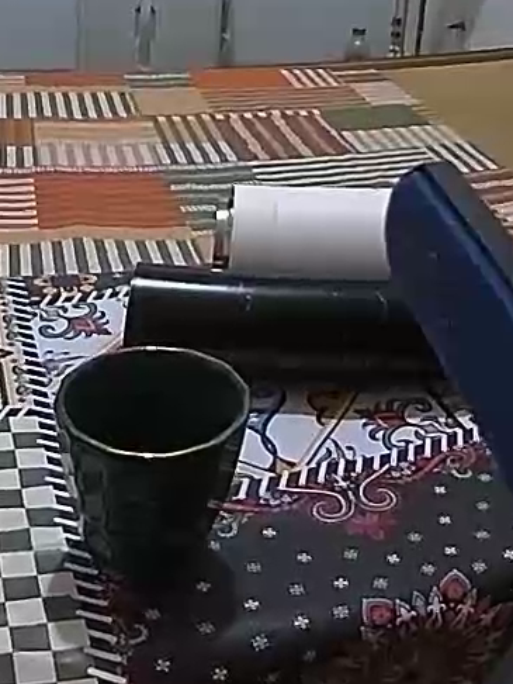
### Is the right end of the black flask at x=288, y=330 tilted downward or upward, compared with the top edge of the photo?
down

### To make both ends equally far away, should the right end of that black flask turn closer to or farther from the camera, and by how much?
turn it closer to the camera by 7°

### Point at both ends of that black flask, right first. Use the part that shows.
x=450, y=351 and x=126, y=299

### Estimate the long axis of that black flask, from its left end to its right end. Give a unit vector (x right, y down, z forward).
(0.98, 0.20, 0.09)

